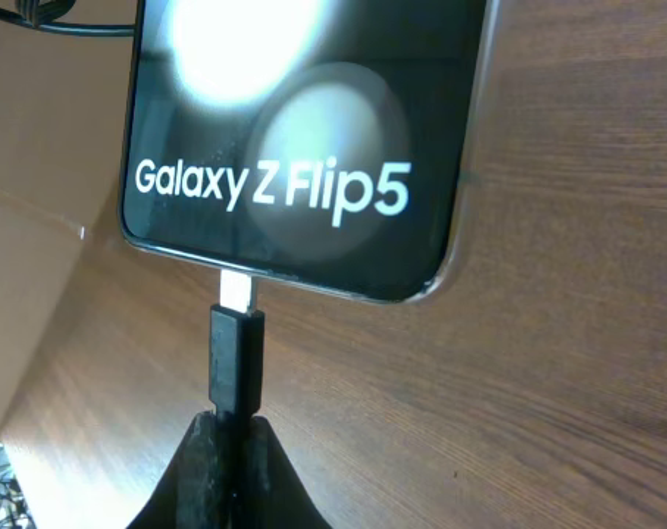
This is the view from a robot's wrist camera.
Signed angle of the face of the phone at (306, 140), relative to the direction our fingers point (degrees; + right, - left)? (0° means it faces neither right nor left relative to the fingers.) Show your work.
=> Normal (right, down, forward): (-0.43, 0.01, -0.90)
Fingers: (-0.17, -0.42, 0.89)
Result: -39
